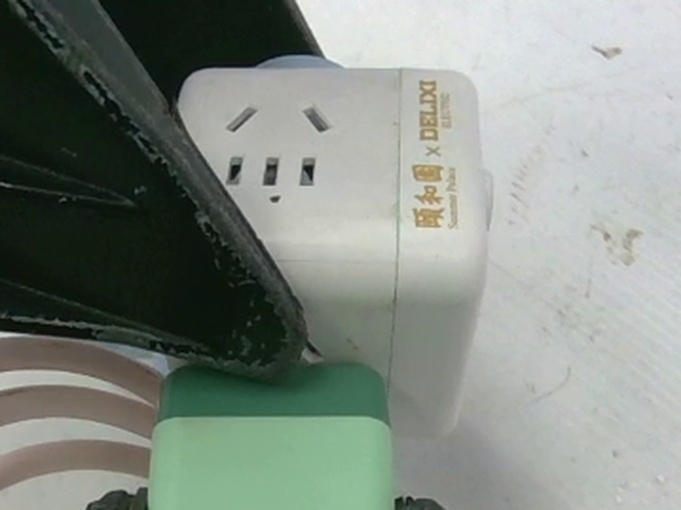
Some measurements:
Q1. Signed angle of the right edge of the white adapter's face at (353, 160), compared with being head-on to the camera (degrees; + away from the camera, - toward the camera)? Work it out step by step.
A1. Normal (right, down, forward): (0.02, -0.67, -0.75)
Result: 3

